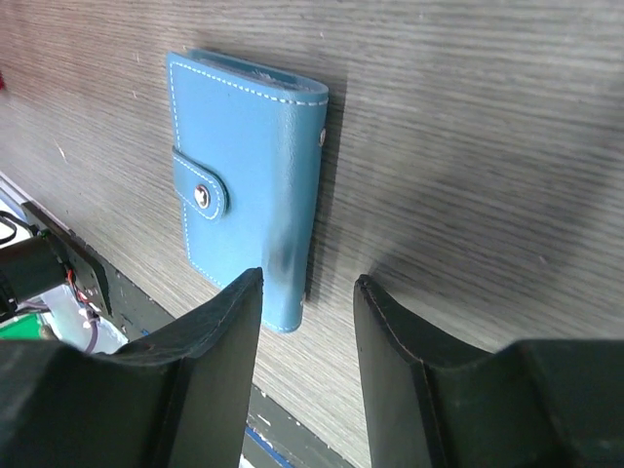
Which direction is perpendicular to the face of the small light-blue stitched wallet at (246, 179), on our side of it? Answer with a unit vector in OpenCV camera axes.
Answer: x=-0.60, y=0.45, z=-0.67
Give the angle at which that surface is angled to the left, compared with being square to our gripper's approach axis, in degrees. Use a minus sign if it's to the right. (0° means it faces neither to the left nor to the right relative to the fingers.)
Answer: 37
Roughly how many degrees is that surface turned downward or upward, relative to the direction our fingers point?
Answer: 16 degrees upward
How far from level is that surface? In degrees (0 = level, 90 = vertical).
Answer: 4 degrees
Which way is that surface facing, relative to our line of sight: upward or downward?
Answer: Downward
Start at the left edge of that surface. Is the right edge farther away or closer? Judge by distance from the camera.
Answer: Closer
